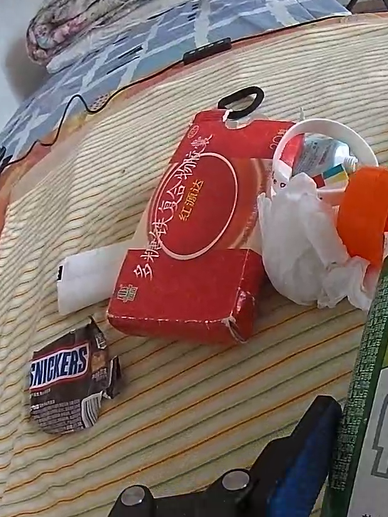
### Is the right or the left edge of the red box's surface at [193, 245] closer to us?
the right edge

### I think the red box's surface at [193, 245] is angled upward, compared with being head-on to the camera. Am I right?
yep

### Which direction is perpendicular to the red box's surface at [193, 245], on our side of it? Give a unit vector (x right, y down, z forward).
[-0.41, -0.54, -0.73]

